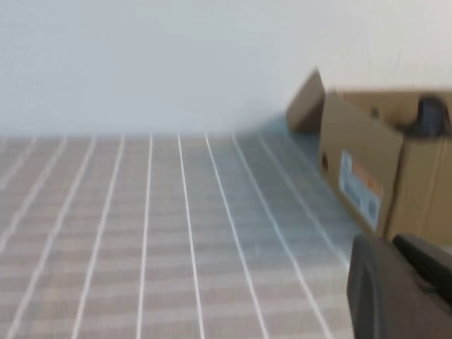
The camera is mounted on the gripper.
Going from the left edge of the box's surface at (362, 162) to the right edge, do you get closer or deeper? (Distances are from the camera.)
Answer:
Closer.
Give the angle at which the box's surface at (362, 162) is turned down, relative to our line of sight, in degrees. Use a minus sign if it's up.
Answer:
3
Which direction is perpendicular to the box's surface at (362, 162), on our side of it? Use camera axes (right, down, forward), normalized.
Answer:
x=-0.99, y=0.03, z=-0.12
